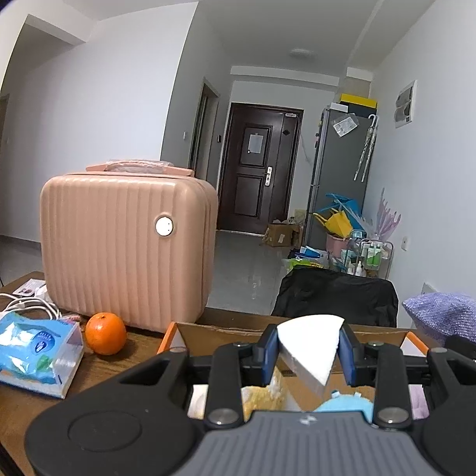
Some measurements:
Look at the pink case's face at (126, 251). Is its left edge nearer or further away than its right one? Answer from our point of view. Further away.
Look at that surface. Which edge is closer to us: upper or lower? Upper.
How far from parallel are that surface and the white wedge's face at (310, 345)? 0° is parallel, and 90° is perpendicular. 78°.
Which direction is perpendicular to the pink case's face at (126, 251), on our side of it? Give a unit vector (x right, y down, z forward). x=-0.13, y=0.20, z=-0.97
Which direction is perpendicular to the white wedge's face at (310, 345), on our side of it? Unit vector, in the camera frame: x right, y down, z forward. x=-0.18, y=-0.91, z=-0.38
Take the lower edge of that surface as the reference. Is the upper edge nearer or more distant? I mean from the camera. More distant.
